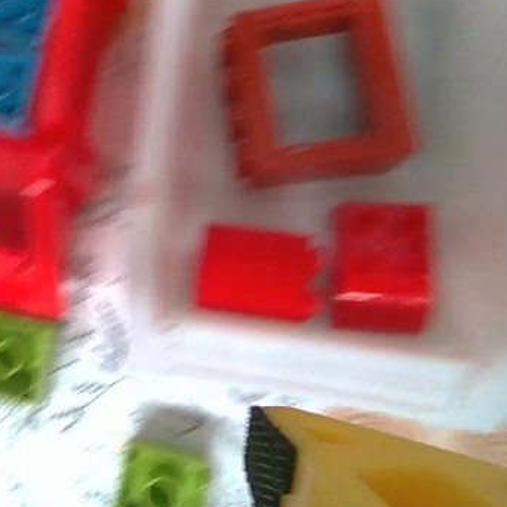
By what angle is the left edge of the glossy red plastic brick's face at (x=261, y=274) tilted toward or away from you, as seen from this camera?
8° toward me

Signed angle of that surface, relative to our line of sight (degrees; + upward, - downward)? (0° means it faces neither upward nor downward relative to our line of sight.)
5

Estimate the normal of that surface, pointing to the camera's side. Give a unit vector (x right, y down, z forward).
(0.13, -0.12, -0.98)

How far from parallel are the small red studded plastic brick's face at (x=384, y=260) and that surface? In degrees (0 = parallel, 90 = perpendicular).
3°

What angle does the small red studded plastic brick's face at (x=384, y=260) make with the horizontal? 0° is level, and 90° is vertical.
1°

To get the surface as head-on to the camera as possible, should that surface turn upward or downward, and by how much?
turn it 6° downward

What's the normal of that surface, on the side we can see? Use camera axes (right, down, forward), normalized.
(0.07, -0.11, -0.99)

